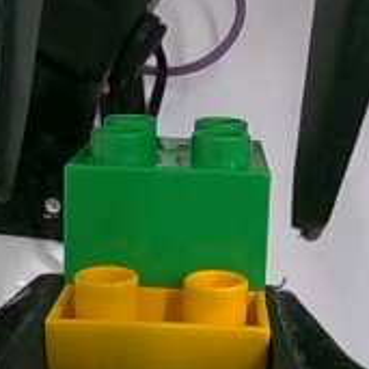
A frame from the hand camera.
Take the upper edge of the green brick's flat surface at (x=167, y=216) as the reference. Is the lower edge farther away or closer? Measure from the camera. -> Farther away
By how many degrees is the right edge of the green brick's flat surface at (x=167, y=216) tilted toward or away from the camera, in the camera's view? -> 2 deg toward the camera
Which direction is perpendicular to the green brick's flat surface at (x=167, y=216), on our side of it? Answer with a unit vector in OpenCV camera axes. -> x=-0.02, y=0.17, z=-0.99
